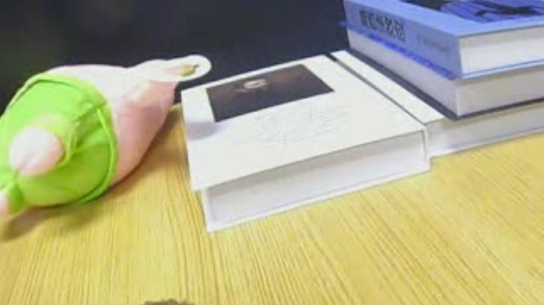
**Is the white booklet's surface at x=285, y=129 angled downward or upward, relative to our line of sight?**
Up

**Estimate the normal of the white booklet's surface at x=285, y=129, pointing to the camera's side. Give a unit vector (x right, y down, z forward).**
(-0.24, -0.87, -0.44)

